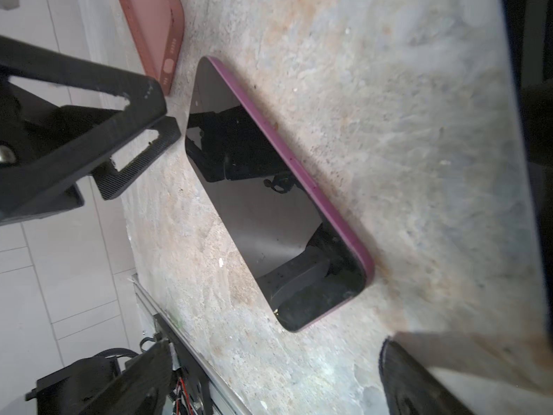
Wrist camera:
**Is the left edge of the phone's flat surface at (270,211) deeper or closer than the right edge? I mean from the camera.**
deeper

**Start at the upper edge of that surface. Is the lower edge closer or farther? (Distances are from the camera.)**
farther

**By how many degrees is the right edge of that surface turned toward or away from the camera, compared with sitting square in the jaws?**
48° toward the camera

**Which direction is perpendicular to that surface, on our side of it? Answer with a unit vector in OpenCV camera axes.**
x=-0.72, y=0.19, z=-0.67

